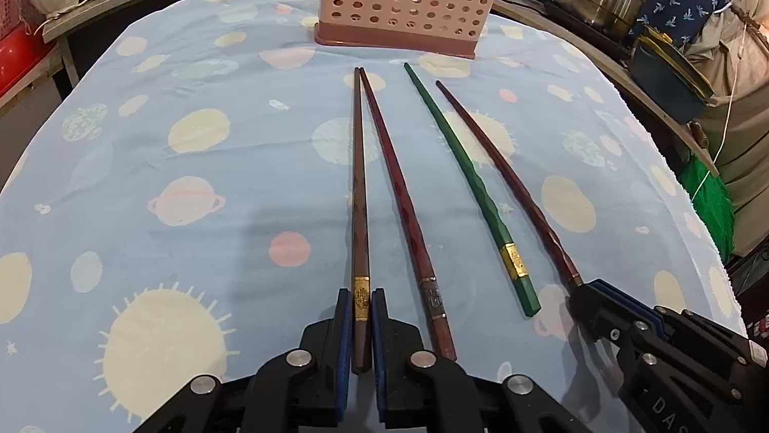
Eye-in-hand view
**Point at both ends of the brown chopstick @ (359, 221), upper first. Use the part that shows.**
(356, 68) and (362, 374)

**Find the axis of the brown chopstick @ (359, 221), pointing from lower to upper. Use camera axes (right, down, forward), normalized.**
[-0.07, -0.78, 0.62]

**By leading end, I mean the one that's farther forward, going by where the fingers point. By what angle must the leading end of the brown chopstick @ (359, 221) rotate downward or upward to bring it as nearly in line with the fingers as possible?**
Turn it 36° downward

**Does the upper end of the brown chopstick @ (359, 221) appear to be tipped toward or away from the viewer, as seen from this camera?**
Away from the viewer

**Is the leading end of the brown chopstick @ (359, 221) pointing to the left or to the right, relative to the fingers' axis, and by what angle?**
1° to the left

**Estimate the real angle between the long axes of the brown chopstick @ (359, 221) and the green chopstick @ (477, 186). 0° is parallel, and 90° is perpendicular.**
9°

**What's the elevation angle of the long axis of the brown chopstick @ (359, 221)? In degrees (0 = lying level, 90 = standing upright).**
2°

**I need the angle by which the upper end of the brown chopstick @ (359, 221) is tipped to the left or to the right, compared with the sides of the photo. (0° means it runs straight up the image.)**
1° to the left

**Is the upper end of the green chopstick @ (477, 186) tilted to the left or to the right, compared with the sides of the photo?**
To the left

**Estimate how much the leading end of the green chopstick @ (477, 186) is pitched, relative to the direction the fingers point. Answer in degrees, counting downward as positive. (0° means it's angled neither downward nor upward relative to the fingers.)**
-38

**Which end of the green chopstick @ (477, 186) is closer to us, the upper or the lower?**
The lower end

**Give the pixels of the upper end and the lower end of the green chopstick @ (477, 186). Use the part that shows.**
(405, 63) and (534, 316)

